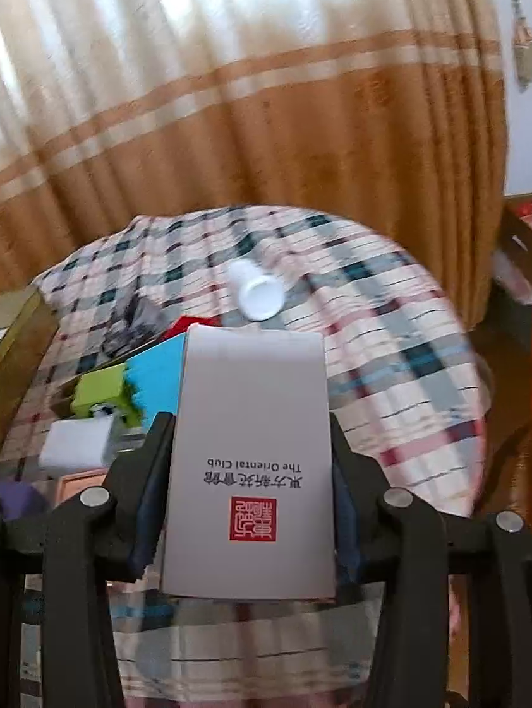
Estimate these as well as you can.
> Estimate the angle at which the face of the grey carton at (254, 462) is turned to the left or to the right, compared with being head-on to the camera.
6° to the right
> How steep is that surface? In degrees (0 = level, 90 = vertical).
25°
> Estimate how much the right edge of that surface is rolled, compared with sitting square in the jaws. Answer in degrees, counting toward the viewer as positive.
-4
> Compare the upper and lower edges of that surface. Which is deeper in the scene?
The upper edge
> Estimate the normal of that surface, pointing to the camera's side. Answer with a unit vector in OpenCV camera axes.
[0.12, -0.53, -0.84]
